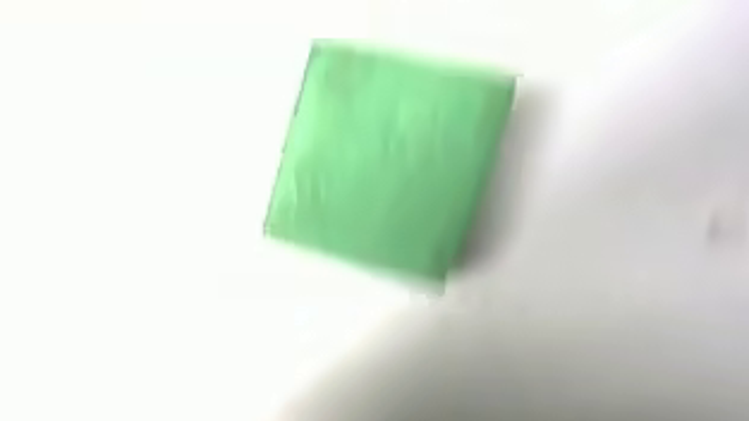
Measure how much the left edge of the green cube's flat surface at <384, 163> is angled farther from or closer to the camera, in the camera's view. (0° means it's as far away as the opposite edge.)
2° closer
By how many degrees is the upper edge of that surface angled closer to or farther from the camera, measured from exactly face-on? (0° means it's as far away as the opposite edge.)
3° farther
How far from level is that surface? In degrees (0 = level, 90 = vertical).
2°
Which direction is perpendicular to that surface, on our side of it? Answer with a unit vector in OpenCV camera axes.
[0.03, -0.01, -1.00]
